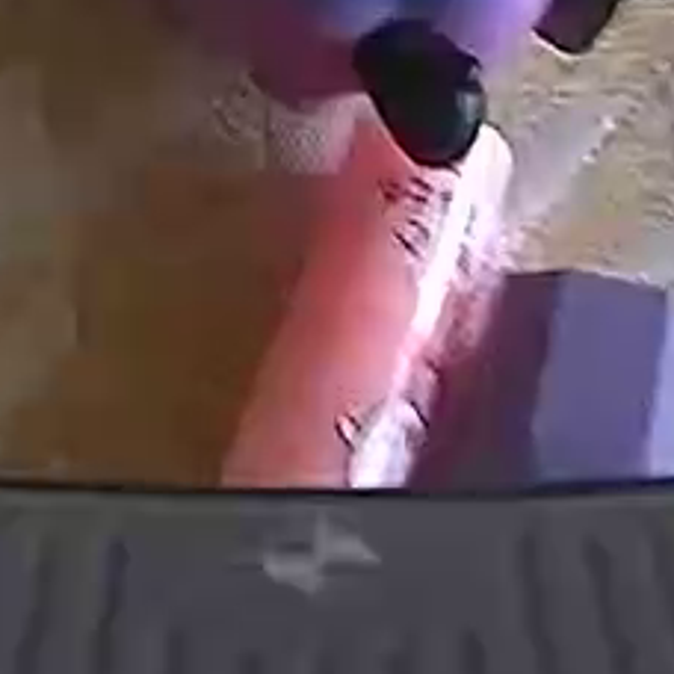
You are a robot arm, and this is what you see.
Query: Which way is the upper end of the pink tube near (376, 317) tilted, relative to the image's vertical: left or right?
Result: Right.
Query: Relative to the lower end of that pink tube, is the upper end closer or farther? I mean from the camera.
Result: Farther.
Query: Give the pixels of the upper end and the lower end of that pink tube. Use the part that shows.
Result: (465, 119) and (285, 512)
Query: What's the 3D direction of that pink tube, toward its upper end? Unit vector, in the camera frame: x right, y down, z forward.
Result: x=0.37, y=-0.82, z=0.43
